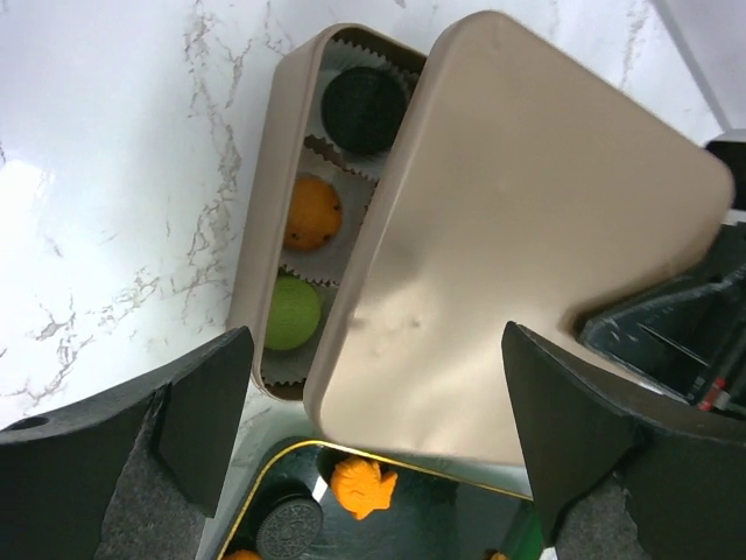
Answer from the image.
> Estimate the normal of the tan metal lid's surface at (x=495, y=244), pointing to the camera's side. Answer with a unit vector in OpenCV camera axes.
(0.34, 0.25, -0.91)
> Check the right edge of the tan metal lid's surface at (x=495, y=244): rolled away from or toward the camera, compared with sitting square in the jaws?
away
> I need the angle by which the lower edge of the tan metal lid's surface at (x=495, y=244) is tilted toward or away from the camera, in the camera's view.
13° away
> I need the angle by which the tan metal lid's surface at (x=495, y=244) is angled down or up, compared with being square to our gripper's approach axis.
34° up
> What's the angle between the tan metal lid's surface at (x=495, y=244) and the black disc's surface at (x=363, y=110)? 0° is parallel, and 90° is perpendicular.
12°
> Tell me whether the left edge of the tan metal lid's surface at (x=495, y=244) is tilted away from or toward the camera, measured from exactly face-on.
toward
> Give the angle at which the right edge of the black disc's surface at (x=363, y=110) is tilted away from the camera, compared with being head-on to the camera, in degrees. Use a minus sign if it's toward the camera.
8
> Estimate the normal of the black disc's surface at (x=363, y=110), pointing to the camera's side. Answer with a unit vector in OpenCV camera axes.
(0.16, 0.33, -0.93)
